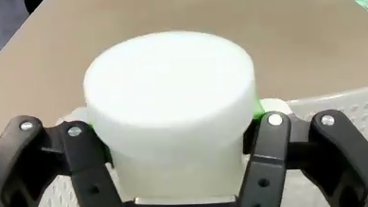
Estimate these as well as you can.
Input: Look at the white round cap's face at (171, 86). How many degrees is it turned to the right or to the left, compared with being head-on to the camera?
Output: 7° left
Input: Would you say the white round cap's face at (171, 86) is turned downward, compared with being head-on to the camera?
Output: Nope
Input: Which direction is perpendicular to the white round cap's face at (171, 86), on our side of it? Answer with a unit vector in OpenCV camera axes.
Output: x=-0.06, y=-0.73, z=-0.68
